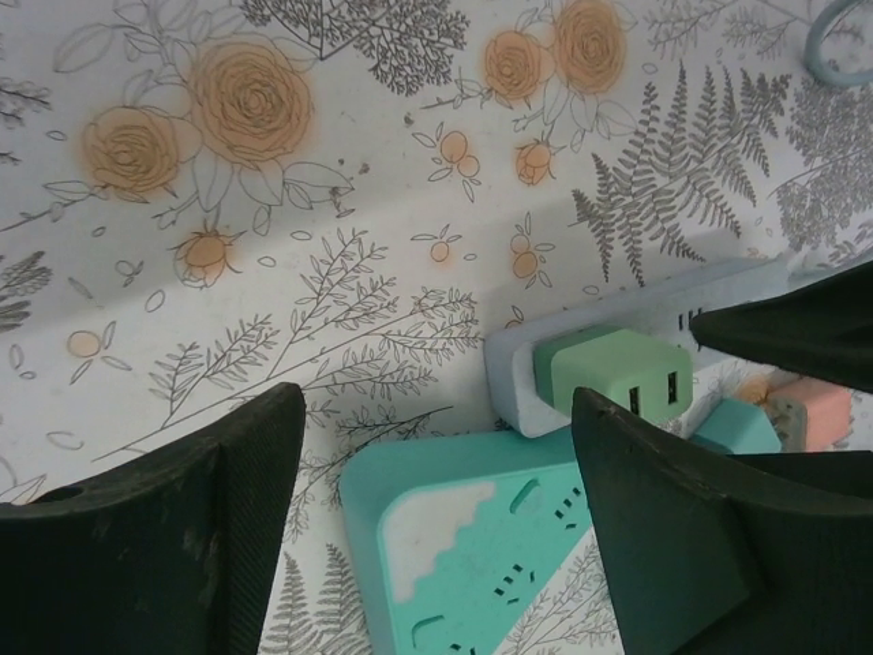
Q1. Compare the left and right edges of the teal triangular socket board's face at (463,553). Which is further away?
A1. The right edge.

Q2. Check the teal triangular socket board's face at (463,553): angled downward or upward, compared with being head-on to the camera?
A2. Down.

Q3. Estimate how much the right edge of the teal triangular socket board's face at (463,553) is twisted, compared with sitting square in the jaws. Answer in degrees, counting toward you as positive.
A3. -33

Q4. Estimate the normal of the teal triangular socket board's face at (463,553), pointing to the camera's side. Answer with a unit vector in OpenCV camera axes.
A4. [0.54, 0.31, -0.78]

